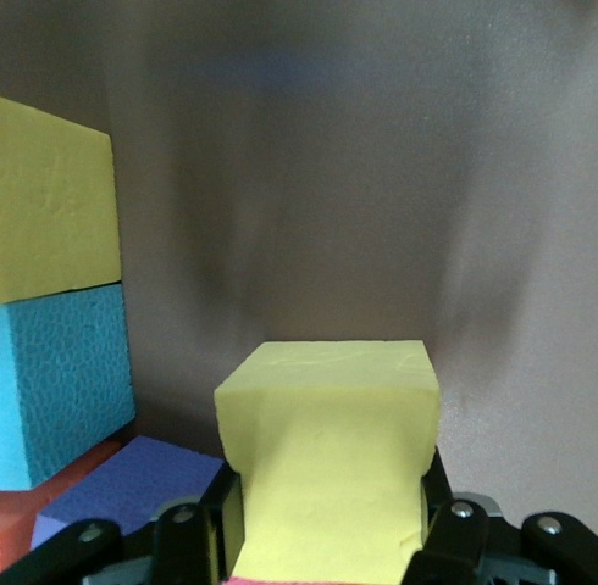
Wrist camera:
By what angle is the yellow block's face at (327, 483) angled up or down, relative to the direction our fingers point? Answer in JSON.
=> {"direction": "down", "degrees": 1}
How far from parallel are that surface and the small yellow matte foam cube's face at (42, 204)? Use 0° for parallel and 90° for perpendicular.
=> 90 deg
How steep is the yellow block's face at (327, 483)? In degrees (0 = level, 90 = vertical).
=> 1 deg
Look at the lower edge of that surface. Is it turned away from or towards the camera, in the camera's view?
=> away
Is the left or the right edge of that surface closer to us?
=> right
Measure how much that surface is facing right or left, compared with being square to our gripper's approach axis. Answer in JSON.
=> {"direction": "left", "degrees": 4}
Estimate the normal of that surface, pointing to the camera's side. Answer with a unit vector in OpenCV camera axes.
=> [-0.20, 0.13, -0.97]
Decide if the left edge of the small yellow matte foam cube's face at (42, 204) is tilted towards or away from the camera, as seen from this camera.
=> towards
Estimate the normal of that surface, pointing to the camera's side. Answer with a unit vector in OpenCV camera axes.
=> [0.98, 0.00, -0.21]
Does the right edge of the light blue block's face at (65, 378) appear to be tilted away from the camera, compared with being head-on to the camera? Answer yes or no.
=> yes
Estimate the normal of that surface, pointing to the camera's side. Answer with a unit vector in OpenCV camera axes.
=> [0.97, -0.03, -0.23]
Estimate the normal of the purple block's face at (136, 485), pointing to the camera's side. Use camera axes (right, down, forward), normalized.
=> [0.18, -0.97, -0.15]
